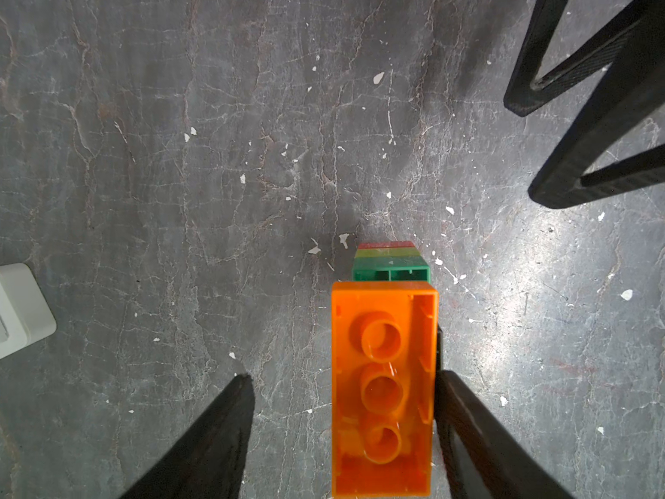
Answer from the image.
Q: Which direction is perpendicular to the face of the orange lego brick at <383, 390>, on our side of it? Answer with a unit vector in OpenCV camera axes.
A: (-0.06, 0.17, -0.98)
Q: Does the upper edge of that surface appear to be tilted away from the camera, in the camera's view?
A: No.
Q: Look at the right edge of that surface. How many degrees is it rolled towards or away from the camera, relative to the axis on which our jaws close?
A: Towards the camera by 1 degree.
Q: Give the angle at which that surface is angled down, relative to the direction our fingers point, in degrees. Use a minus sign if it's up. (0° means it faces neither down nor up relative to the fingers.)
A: -21
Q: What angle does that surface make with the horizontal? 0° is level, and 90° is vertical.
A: 5 degrees.
